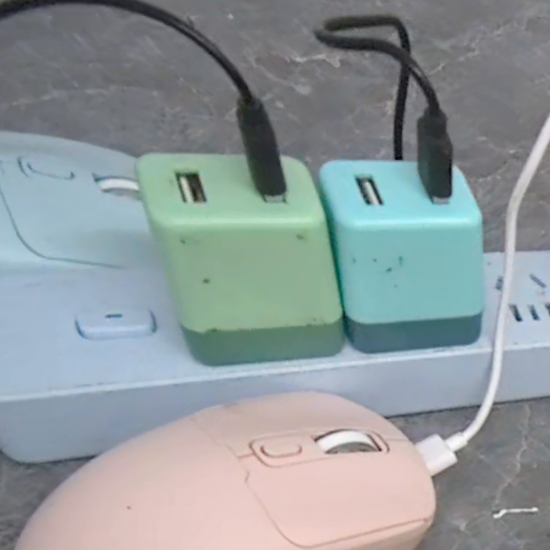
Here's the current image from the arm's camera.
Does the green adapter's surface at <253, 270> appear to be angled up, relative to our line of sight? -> no
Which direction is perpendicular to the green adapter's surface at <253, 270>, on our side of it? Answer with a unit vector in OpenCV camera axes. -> (0.14, 0.64, -0.75)
